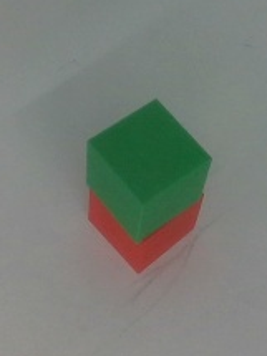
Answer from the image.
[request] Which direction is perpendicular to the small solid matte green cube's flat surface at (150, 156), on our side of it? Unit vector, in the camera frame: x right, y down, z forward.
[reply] (0.06, -0.40, -0.91)
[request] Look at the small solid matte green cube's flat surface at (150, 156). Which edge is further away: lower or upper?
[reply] the upper edge
